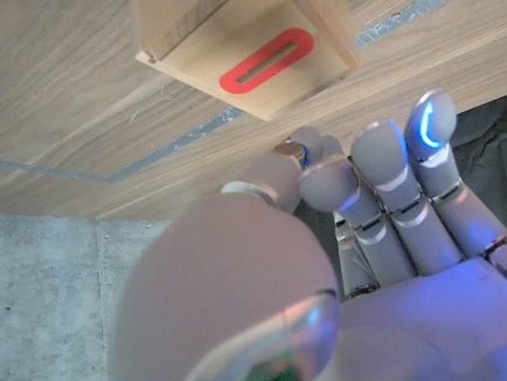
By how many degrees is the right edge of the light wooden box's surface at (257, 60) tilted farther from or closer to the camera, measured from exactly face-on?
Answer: Farther from the camera by 7 degrees.
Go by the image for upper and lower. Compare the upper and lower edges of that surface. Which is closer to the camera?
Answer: The upper edge.
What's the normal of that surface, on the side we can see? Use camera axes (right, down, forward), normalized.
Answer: x=0.14, y=0.95, z=-0.29
